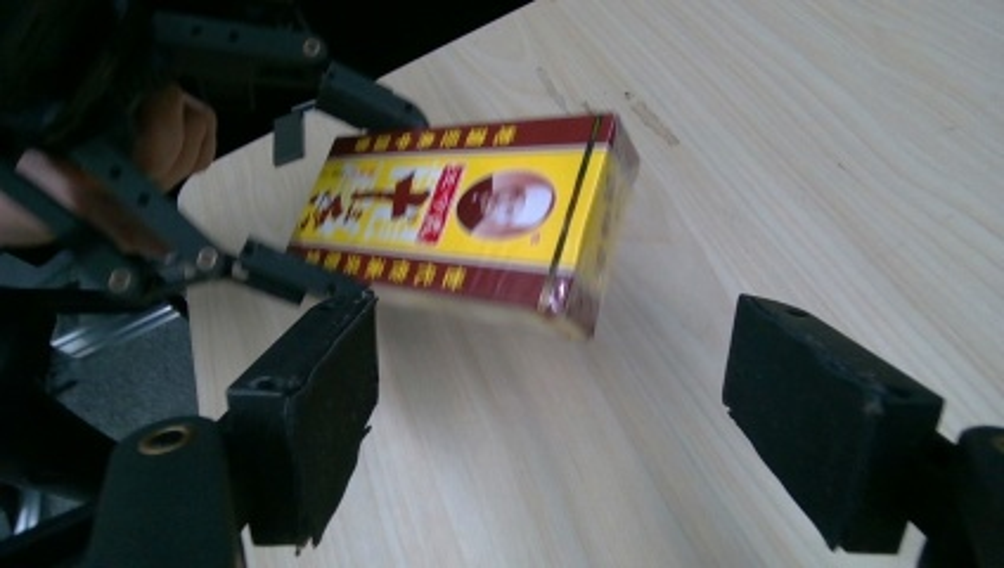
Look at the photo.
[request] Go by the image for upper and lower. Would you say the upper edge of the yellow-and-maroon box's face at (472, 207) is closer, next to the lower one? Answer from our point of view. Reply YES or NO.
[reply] NO
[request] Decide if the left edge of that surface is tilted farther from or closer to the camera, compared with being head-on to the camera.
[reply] farther
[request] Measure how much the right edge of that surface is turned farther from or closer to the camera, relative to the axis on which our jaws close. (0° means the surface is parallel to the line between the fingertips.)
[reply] closer by 29°
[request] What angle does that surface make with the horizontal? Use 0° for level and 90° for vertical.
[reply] 16°
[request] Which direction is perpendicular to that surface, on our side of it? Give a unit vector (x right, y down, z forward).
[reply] (-0.48, -0.37, -0.80)
